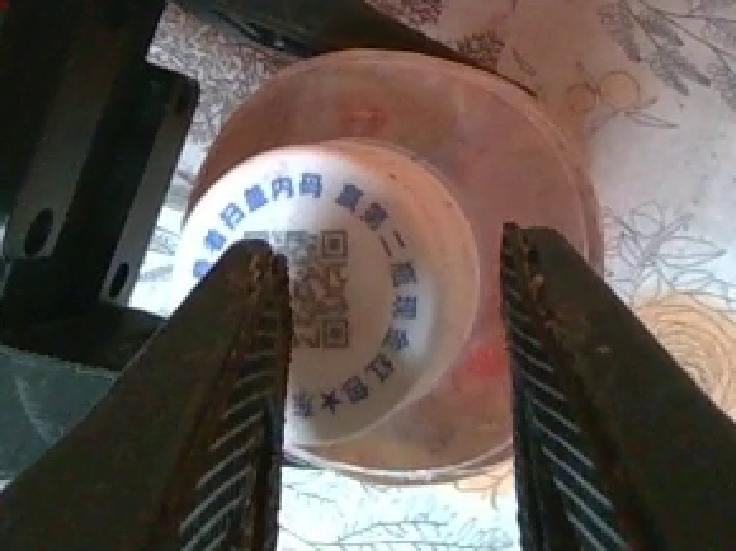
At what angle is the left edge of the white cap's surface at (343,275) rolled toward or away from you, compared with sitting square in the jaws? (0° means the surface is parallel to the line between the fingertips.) 6 degrees away
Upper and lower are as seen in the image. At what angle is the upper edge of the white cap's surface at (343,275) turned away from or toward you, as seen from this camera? 6 degrees toward
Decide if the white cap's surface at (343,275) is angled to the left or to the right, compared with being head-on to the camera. left
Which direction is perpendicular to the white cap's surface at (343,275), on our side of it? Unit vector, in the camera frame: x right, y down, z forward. (-0.12, 0.11, -0.99)
